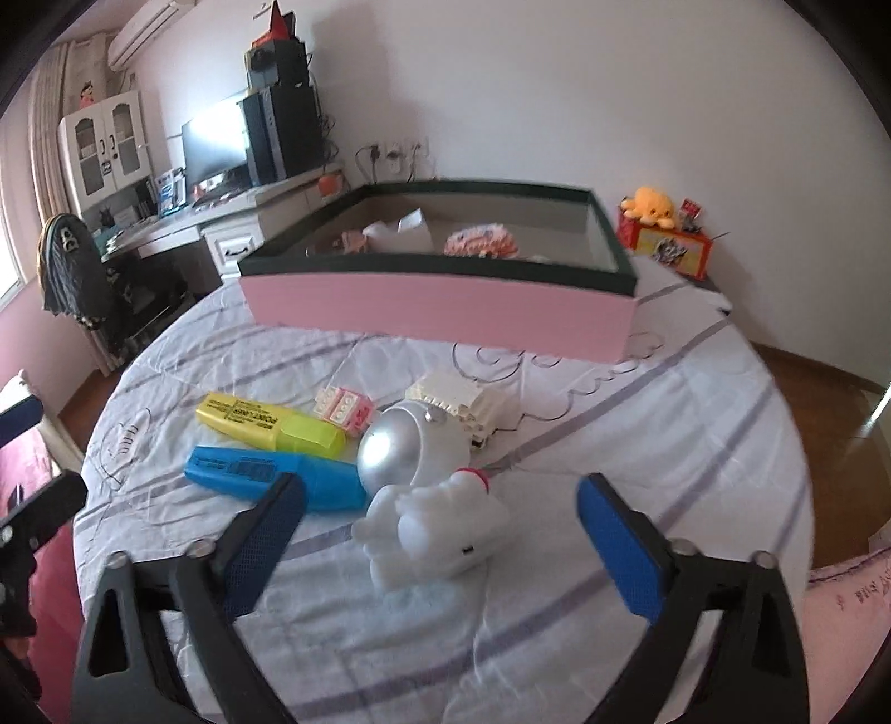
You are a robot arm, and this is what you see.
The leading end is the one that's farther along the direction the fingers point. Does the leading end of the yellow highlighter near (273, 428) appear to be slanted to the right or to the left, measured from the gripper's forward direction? left
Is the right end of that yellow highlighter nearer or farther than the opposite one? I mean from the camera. nearer
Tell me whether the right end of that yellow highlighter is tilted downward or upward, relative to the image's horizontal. down
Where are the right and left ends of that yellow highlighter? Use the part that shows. (351, 446) and (196, 406)
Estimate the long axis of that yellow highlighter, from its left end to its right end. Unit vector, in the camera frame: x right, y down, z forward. (0.96, 0.10, -0.25)
